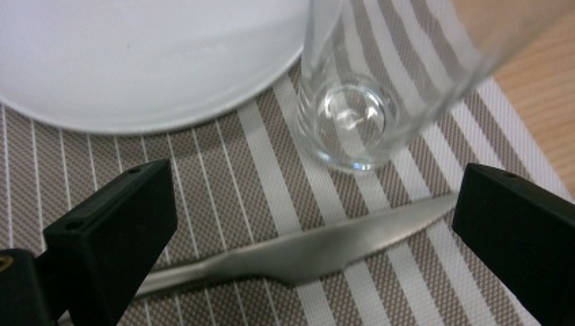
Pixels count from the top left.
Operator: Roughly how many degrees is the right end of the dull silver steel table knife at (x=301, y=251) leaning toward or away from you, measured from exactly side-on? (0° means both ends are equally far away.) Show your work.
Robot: Ends: right (x=462, y=210); left (x=135, y=293)
Axis, left to right (right, down, forward): x=0.97, y=-0.21, z=0.11
Result: 7° away
